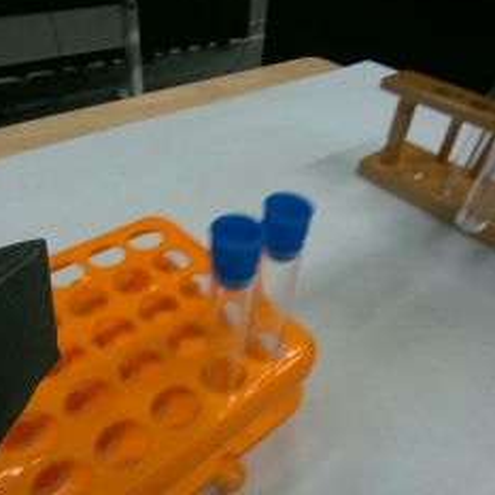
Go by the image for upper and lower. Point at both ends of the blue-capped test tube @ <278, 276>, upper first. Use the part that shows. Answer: <293, 193> and <264, 360>
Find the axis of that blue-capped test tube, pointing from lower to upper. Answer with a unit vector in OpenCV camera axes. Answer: (0.08, -0.77, -0.63)
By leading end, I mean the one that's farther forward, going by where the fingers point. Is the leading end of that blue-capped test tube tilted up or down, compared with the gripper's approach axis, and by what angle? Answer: 69 degrees down
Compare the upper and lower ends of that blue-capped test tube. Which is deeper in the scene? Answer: lower
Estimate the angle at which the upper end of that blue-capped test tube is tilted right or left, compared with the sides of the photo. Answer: 10 degrees right
